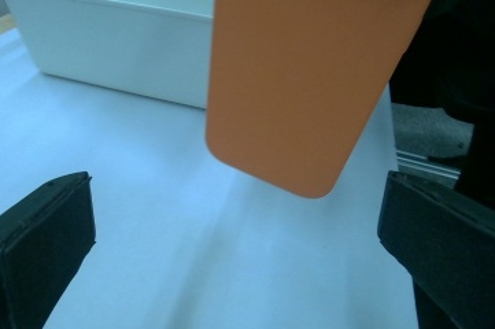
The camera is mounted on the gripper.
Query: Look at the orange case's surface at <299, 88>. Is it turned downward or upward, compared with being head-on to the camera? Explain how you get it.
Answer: Normal (right, down, forward): [-0.38, 0.53, -0.76]
Result: Down.
